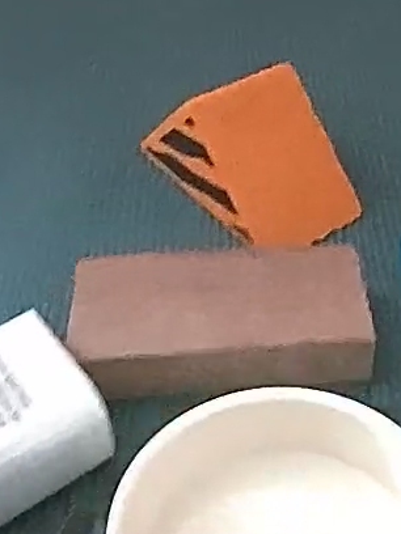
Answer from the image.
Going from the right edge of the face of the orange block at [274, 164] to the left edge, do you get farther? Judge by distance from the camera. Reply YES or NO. NO
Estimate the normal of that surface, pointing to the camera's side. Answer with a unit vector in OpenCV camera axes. (0.30, -0.05, -0.95)
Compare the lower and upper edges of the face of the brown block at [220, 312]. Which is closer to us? The lower edge
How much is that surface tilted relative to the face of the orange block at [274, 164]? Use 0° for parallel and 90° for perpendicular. 46°
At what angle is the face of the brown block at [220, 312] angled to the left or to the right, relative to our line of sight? 3° to the left
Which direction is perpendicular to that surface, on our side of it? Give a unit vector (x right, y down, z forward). (-0.05, -0.70, -0.71)
